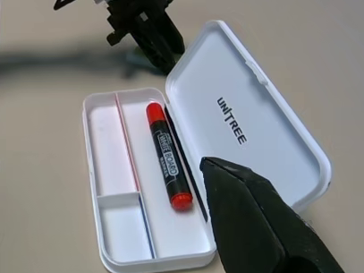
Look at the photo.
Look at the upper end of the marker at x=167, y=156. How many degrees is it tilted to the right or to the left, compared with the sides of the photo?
17° to the left.
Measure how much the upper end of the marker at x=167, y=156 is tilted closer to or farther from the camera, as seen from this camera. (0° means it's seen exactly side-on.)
40° farther from the camera.
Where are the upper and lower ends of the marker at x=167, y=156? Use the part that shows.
x=151, y=103 and x=184, y=210
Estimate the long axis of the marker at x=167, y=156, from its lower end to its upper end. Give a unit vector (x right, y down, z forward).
[-0.25, -0.71, 0.66]
